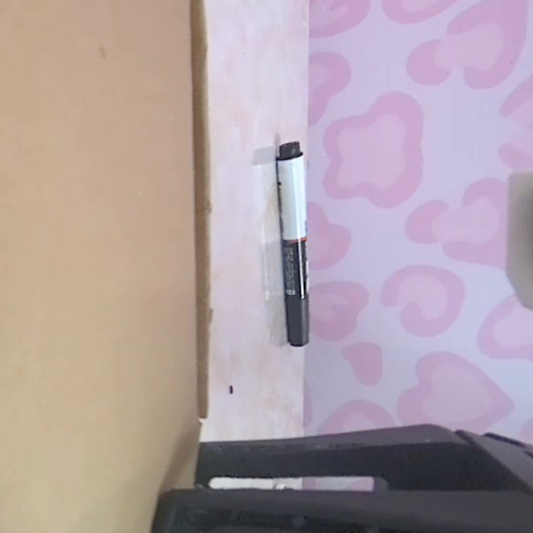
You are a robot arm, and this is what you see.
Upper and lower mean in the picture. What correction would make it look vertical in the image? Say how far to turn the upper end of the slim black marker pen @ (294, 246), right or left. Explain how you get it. Ends: upper (290, 142); lower (298, 346)
Result: Turn it 2 degrees right
